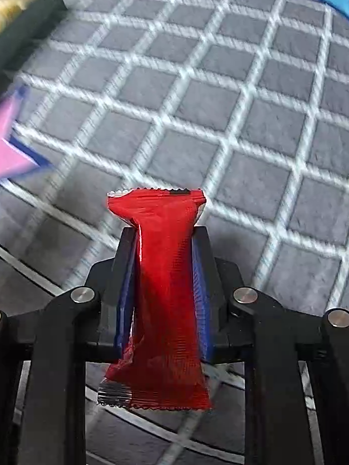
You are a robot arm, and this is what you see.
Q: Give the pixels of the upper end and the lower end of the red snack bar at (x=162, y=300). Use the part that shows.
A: (x=163, y=189) and (x=162, y=409)
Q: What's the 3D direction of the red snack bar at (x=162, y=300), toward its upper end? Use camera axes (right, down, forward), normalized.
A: [-0.01, -0.96, 0.28]
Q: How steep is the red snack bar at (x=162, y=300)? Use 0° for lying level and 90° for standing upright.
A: 4°
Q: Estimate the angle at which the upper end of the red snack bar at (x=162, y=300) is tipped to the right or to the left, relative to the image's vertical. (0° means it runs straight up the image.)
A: 0°
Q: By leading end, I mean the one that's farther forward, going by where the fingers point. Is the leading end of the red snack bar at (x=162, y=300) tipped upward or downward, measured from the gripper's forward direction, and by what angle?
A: Upward by 45°
